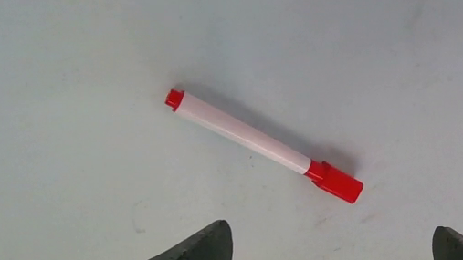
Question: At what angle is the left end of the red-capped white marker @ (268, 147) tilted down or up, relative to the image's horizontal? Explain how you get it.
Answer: Ends: left (167, 95); right (359, 194)
Result: Up by 27°.

